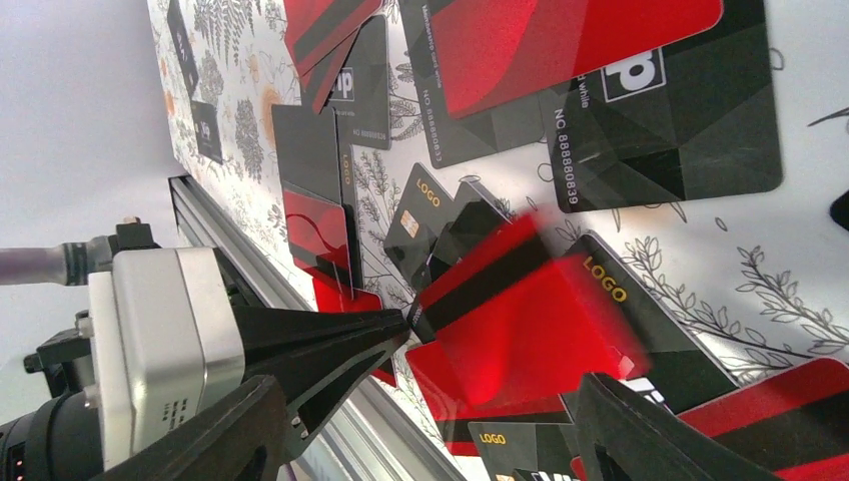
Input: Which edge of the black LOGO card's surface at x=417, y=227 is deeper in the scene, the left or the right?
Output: The left edge
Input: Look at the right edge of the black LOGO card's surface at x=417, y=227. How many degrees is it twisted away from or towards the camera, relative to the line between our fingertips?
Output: 48 degrees towards the camera
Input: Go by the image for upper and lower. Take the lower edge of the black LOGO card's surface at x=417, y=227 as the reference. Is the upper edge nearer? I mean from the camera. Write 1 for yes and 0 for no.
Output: 1
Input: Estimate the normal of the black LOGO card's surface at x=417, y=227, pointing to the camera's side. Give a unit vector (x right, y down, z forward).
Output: (-0.77, 0.22, -0.60)
